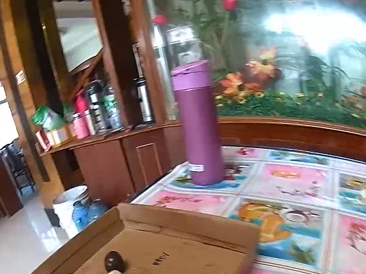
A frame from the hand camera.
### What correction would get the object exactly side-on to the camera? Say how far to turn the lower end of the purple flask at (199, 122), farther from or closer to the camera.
Turn it closer to the camera by 8°

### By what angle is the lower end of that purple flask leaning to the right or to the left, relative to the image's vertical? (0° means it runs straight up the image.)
Right by 9°

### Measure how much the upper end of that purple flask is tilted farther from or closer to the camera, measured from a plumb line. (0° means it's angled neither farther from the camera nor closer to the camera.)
Farther by 1°

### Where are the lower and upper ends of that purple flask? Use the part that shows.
(208, 185) and (189, 61)

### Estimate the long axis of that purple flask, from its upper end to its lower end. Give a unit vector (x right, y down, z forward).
x=0.16, y=0.97, z=0.19

